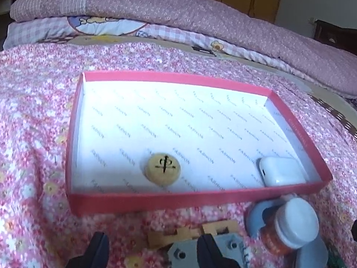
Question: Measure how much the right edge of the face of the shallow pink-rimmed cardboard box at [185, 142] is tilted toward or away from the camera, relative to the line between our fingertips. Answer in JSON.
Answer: {"direction": "away", "degrees": 8}

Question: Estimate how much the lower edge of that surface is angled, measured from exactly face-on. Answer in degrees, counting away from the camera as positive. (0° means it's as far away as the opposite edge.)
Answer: -46

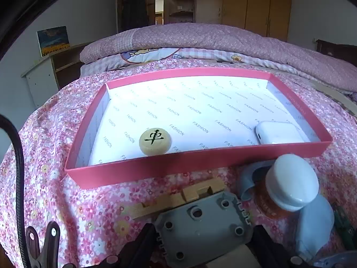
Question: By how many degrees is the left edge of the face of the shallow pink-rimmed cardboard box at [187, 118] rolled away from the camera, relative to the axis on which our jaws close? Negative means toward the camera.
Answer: -3

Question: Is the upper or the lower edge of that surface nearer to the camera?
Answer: the lower edge

